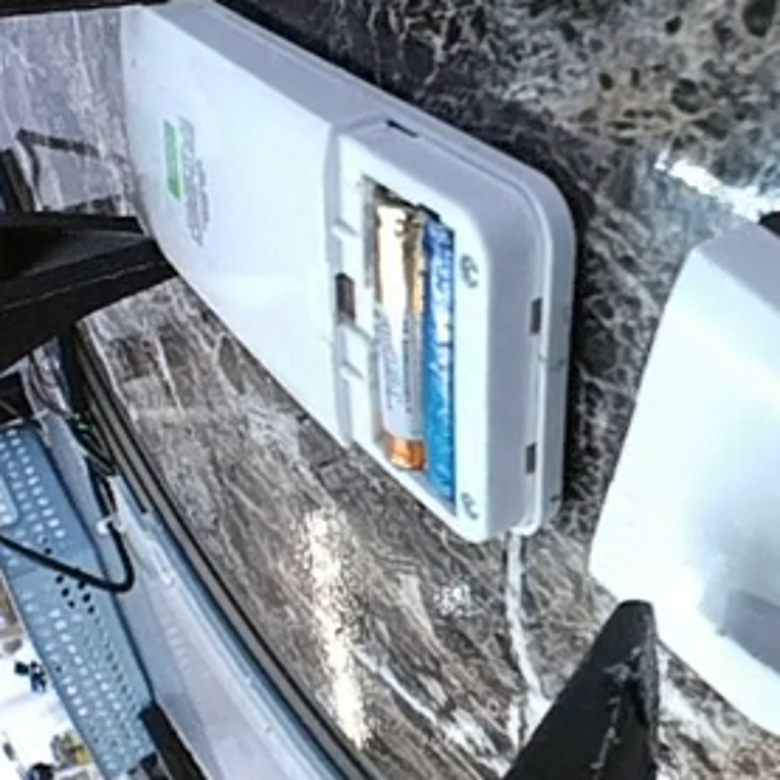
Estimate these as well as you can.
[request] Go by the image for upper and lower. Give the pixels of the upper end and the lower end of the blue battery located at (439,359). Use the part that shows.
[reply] (442,215) and (441,502)
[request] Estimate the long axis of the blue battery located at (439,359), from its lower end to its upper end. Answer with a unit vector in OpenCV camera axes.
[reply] [-0.01, -0.82, -0.57]
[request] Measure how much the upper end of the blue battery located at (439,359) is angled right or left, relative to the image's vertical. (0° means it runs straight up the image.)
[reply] 0°
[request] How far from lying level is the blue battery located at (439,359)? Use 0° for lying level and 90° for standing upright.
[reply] 2°
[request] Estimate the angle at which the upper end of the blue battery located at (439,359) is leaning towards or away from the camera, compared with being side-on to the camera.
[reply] 34° towards
